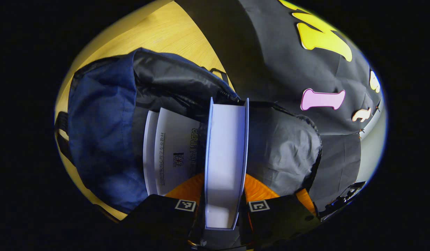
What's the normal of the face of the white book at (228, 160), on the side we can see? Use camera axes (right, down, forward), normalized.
[-0.10, -0.18, -0.98]
